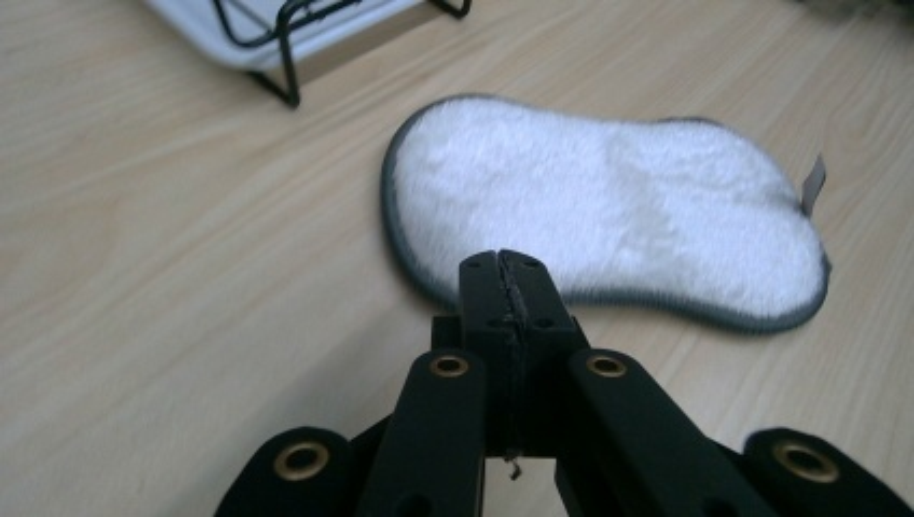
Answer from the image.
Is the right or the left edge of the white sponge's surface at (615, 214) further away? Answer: The right edge.
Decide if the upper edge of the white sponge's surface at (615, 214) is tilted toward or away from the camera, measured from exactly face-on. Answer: Away from the camera.
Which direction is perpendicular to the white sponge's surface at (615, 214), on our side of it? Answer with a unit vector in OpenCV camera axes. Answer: [0.14, -0.43, -0.89]
